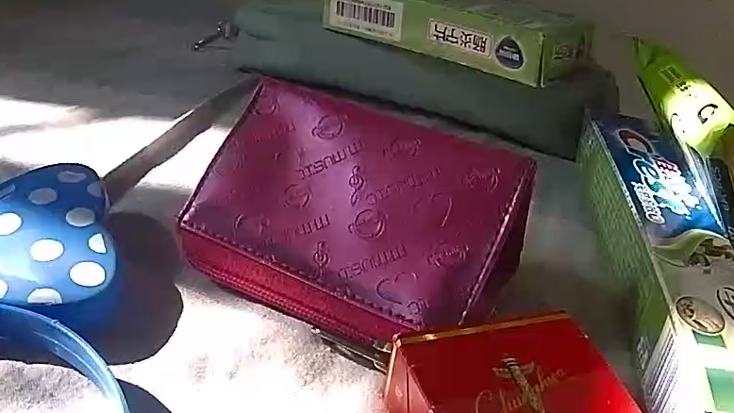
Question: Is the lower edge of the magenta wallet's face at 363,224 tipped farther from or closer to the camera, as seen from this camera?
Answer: closer

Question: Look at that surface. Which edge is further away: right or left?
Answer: left

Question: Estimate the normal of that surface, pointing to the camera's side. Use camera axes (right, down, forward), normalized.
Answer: x=-0.17, y=-0.47, z=-0.87

